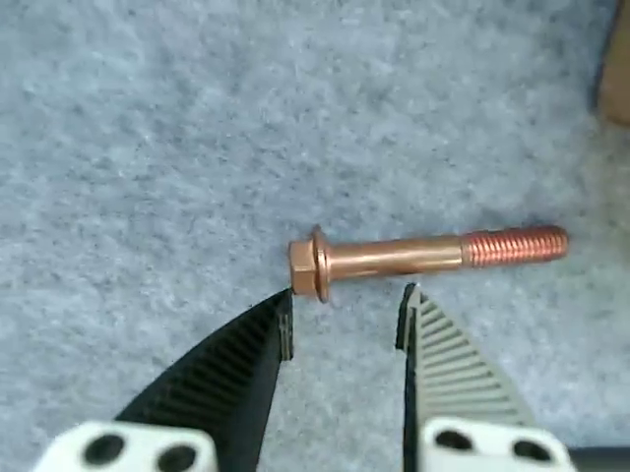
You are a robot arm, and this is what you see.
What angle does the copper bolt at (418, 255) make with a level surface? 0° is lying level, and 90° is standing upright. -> 4 degrees
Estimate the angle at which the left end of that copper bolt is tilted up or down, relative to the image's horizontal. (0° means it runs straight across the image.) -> 6 degrees down
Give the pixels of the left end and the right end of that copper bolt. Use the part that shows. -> (289, 268) and (568, 240)
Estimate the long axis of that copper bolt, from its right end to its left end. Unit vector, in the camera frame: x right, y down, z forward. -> (-0.99, 0.10, -0.01)
